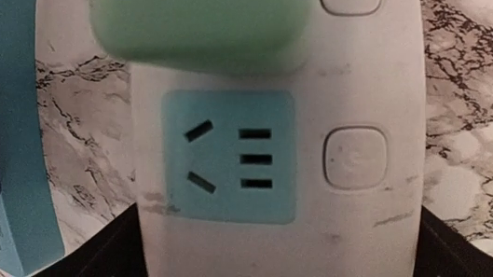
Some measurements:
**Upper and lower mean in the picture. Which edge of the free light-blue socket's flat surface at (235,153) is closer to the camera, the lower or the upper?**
the upper edge

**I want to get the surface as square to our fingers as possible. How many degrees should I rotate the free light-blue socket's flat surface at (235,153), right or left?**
turn it 4 degrees right

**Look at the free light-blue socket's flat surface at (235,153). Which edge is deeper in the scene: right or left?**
the left edge

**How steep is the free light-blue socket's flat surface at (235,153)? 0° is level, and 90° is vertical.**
6 degrees

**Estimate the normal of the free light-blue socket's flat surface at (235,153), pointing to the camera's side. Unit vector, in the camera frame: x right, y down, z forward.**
(-0.16, 0.19, -0.97)

